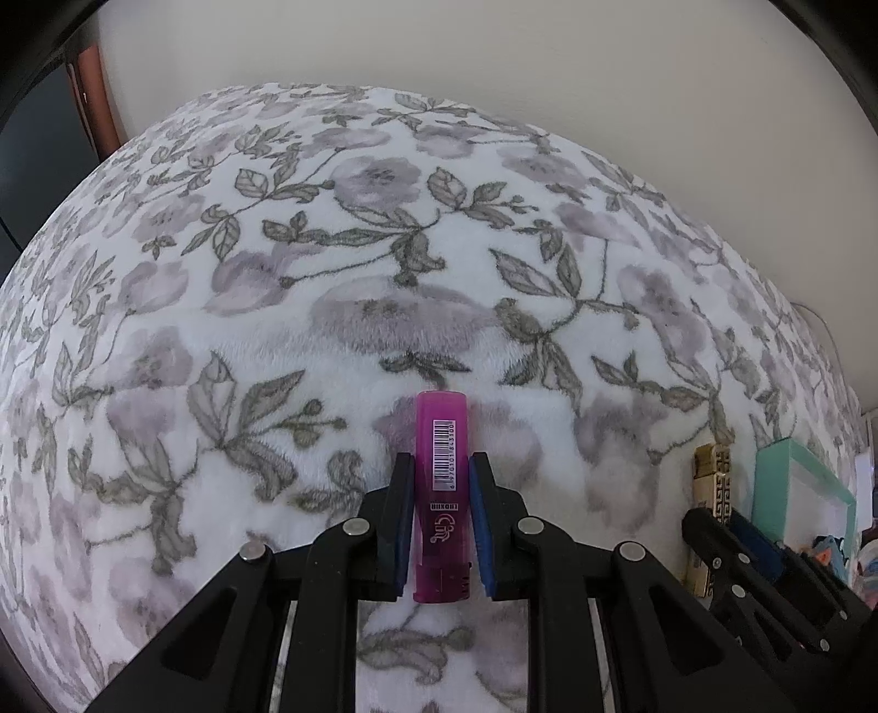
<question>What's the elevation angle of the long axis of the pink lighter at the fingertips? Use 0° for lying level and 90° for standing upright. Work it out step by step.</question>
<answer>Ends: upper (x=443, y=391); lower (x=441, y=603)
Axis, lower to upper (right, down, forward): (0.01, -0.91, 0.43)
Up: (0.11, -0.46, -0.88)
Result: 2°.</answer>
